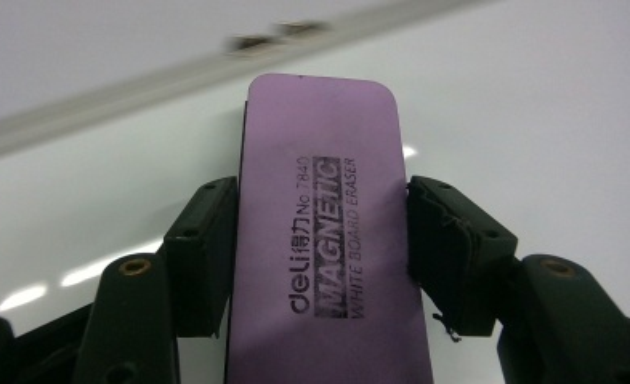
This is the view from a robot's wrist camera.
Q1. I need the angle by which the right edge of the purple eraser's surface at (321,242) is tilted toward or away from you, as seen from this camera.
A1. 11° away

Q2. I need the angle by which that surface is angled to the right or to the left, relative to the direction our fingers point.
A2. 8° right

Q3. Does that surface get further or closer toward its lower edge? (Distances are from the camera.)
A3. Closer

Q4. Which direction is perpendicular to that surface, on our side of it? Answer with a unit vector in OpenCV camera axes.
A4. x=0.16, y=-0.41, z=-0.90

